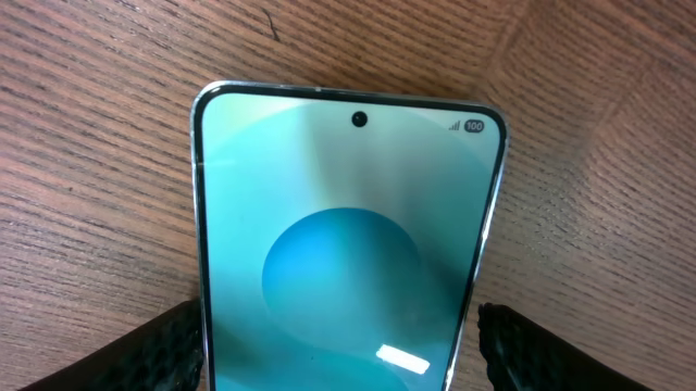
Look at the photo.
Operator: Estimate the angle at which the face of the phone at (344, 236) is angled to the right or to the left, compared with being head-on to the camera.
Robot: right by 4 degrees
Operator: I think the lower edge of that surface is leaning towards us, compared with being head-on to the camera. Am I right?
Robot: no
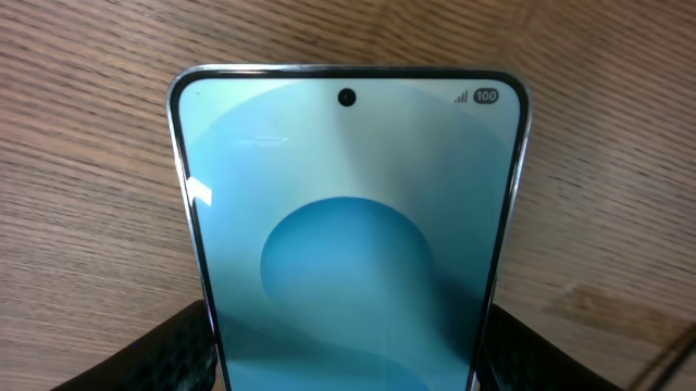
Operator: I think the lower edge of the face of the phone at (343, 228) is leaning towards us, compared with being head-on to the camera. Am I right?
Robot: no
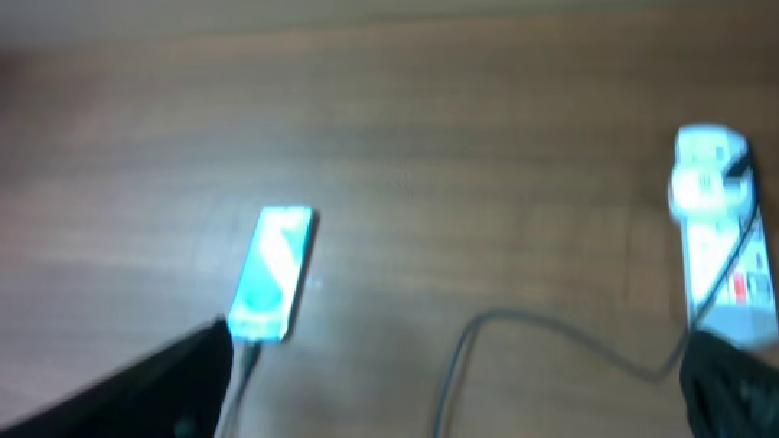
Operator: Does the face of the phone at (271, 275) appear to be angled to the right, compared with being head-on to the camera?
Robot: no
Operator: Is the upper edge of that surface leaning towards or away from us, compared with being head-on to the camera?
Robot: away
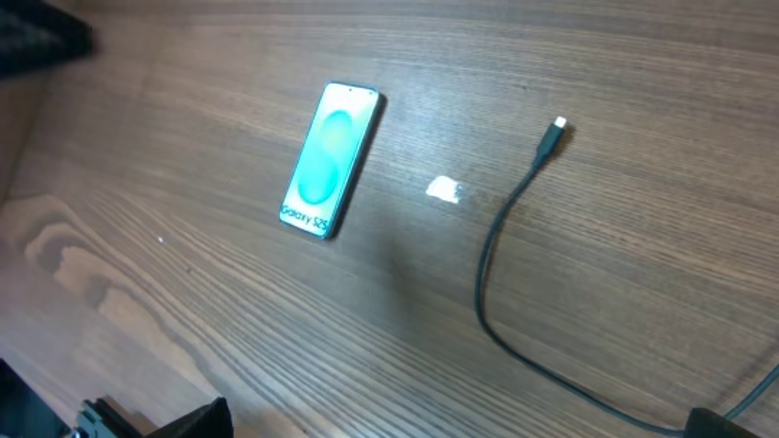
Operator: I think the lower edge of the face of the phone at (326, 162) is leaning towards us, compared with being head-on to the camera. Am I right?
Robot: yes
